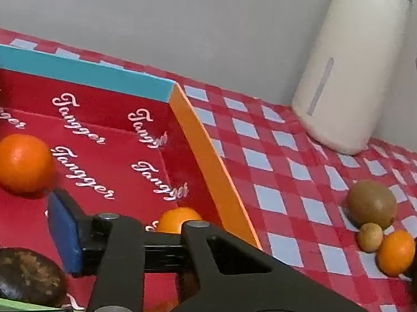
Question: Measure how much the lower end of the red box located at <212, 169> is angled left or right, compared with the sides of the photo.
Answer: Right by 25 degrees.

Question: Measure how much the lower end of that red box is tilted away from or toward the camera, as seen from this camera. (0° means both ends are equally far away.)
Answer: Toward by 52 degrees.

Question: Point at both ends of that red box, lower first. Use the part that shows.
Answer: <248, 254> and <171, 87>

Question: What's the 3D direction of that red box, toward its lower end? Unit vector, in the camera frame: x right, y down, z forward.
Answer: [0.30, 0.56, -0.77]

